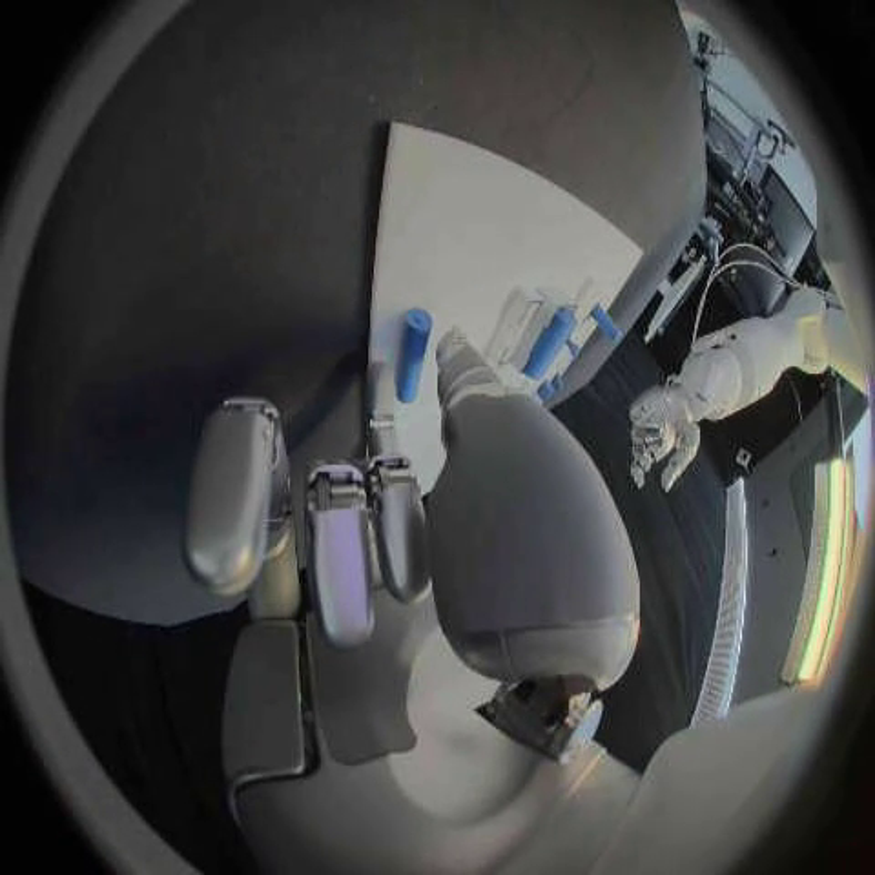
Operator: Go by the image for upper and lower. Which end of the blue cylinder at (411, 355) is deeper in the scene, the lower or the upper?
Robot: Lower.
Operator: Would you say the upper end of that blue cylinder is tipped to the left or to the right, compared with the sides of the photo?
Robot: Right.
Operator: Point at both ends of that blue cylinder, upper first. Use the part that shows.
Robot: (419, 308) and (404, 402)
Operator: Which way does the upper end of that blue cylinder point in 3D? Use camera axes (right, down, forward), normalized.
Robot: [0.22, -0.56, -0.80]
